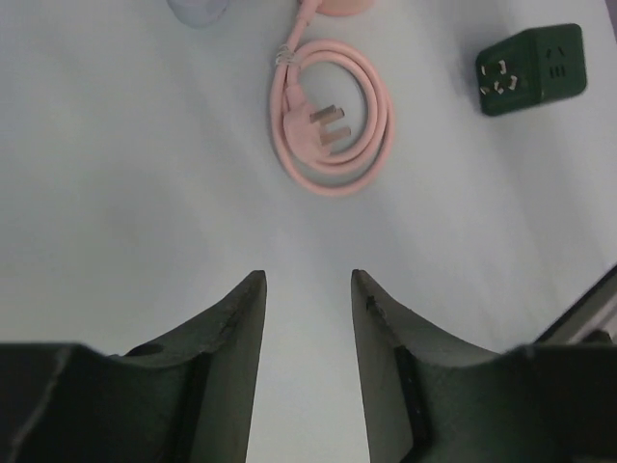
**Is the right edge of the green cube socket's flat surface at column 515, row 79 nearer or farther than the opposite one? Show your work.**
Normal (right, down, forward): x=-0.88, y=0.28, z=-0.38
Result: Nearer

